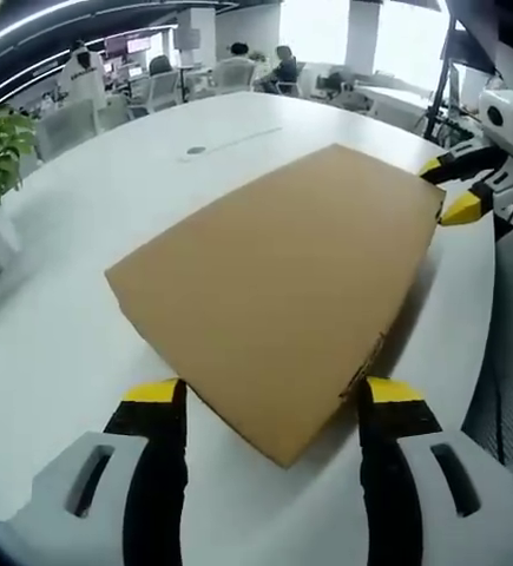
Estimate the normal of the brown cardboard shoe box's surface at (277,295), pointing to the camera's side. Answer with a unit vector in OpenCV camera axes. [0.00, -0.60, -0.80]
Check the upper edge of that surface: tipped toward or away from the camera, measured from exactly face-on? away
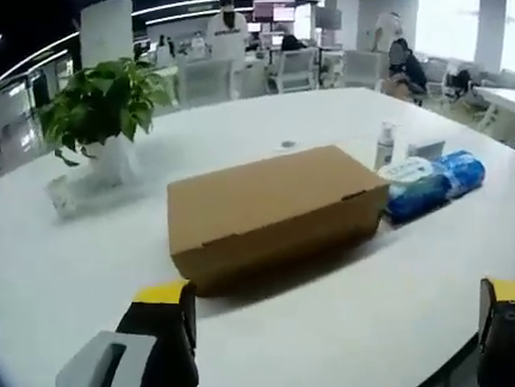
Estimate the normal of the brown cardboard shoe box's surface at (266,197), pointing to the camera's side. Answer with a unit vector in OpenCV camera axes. [-0.12, -0.82, -0.57]
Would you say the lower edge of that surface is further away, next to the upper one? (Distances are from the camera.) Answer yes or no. no
